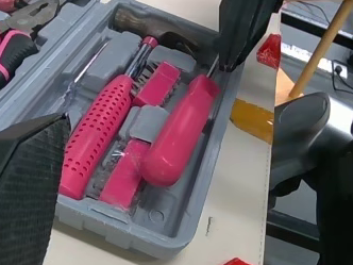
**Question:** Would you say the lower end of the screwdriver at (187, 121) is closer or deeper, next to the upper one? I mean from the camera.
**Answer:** Closer

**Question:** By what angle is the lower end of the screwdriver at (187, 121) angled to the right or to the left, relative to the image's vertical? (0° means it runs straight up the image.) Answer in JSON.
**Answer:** {"direction": "left", "degrees": 28}

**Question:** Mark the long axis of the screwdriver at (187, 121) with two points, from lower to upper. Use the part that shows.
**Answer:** (153, 185) and (221, 58)

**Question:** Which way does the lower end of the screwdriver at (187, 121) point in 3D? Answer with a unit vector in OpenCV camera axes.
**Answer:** (-0.35, 0.63, -0.69)

